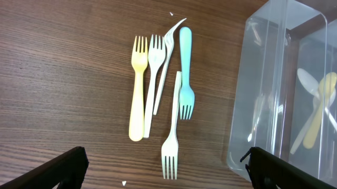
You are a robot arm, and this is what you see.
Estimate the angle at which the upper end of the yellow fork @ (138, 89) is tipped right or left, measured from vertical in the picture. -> Right by 3°
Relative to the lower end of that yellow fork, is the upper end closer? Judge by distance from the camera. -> No
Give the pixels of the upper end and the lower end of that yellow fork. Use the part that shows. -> (141, 36) and (136, 140)
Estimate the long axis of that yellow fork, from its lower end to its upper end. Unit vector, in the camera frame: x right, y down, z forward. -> (0.03, -0.99, 0.14)
